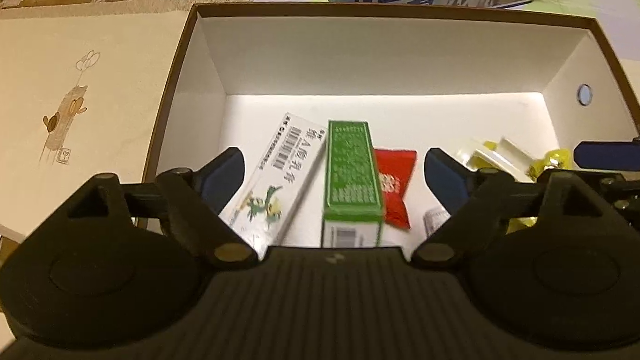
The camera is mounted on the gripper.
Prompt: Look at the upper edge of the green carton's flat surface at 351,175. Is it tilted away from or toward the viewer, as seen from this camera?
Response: Away from the viewer

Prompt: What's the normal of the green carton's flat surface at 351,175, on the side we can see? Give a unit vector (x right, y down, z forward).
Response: [0.05, -0.84, -0.55]

